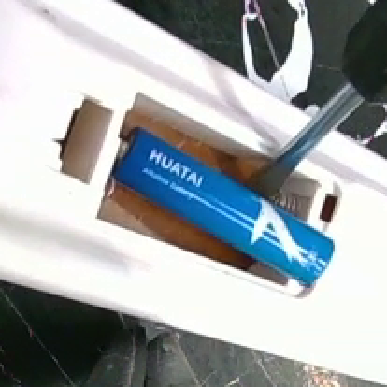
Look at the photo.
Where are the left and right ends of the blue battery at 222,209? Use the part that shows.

121,152 and 326,267

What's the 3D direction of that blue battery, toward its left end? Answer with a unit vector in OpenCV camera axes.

(-0.81, -0.45, -0.38)

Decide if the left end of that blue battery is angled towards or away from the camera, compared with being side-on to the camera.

towards

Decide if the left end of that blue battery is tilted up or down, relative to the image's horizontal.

up

